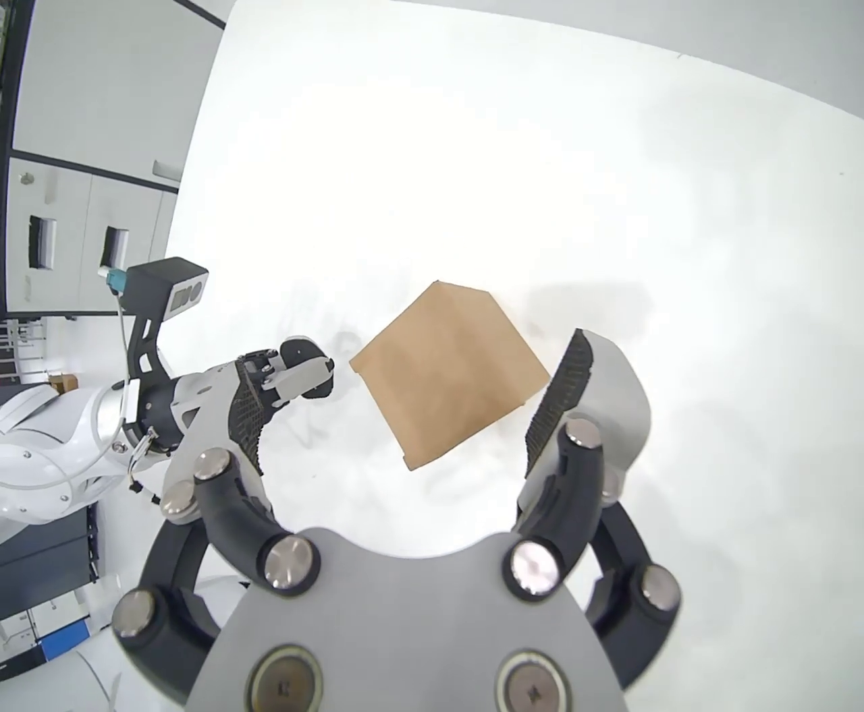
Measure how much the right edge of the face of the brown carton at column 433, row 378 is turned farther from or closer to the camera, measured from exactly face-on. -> 31 degrees closer
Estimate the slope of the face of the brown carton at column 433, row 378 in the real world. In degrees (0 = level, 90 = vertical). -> 3 degrees
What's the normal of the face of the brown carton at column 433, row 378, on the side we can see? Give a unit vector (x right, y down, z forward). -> x=-0.51, y=0.04, z=-0.86
